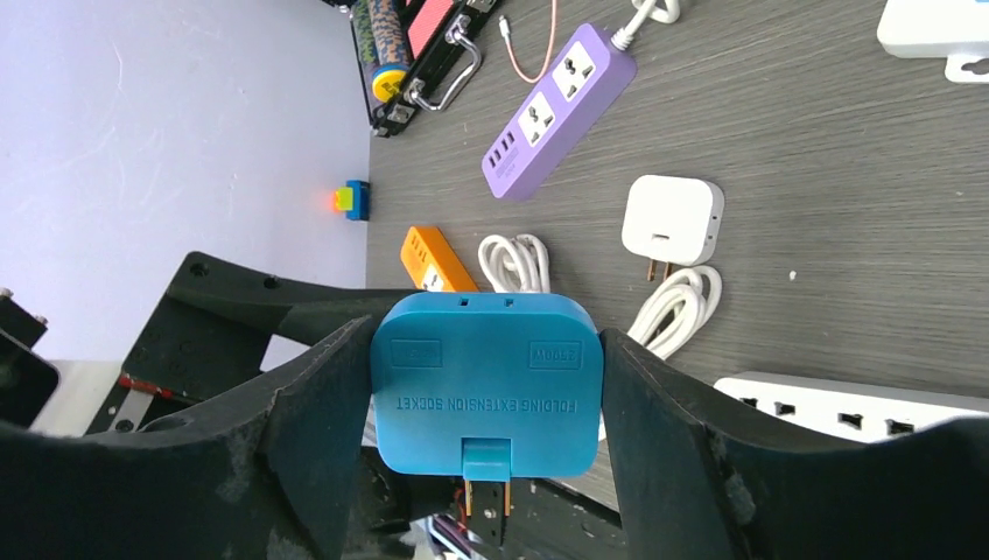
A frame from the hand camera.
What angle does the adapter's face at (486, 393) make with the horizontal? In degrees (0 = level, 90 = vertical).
48 degrees

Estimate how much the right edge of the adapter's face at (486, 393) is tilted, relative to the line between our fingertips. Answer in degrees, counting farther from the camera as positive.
-5

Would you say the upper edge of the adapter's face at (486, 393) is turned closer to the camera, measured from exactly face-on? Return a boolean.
true

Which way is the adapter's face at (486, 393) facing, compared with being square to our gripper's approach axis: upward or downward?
upward

